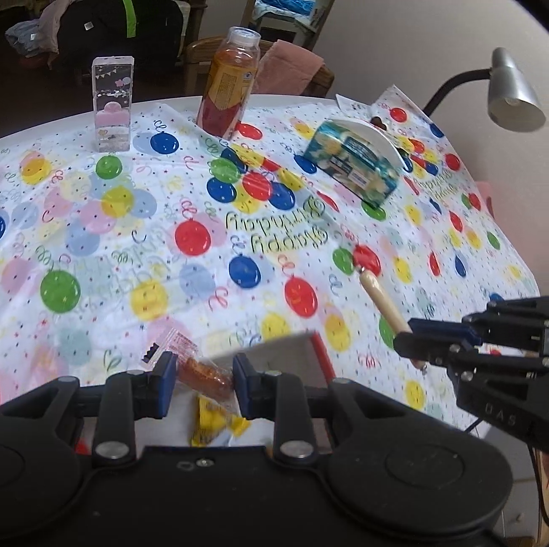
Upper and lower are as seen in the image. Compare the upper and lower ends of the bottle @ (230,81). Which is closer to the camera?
Upper.
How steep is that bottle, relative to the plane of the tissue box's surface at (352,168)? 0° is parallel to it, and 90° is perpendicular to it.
8 degrees.
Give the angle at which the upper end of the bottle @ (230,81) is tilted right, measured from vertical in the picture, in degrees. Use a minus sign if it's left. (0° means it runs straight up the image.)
17
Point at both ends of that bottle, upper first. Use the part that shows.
(246,28) and (213,135)
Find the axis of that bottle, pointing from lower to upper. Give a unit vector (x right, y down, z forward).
x=0.39, y=-0.56, z=-0.73
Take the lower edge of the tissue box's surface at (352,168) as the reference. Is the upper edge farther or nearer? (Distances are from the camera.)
Nearer.
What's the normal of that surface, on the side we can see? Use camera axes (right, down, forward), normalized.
x=-0.47, y=0.67, z=-0.58
